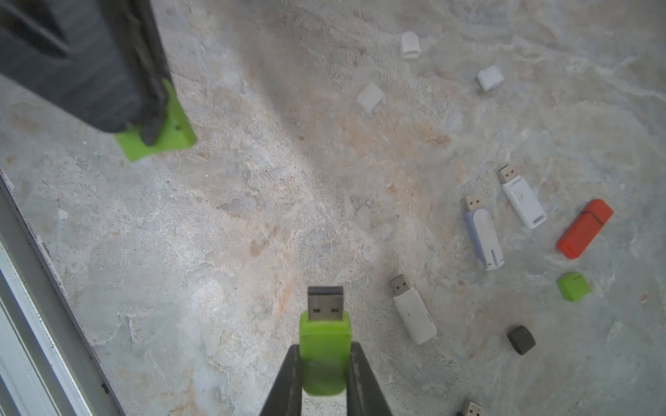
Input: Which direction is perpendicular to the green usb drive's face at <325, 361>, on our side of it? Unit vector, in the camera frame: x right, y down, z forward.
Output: x=0.05, y=0.21, z=-0.98
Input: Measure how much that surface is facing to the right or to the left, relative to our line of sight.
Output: 2 degrees right
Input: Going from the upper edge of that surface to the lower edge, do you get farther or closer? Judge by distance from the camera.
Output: farther
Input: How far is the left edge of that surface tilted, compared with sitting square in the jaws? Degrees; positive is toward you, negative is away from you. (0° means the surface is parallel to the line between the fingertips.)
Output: 1
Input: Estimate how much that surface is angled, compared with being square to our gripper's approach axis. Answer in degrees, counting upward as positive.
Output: 12
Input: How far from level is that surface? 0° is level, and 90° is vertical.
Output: 22 degrees
